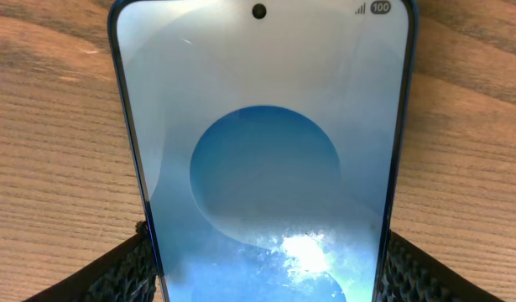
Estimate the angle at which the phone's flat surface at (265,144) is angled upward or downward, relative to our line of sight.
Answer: 18° down
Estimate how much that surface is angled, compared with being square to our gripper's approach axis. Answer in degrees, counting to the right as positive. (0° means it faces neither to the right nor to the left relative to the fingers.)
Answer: -1
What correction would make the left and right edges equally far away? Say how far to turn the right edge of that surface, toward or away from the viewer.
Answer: Turn it 2° away from the viewer
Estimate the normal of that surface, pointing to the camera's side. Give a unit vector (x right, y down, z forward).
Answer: x=-0.06, y=0.33, z=-0.94
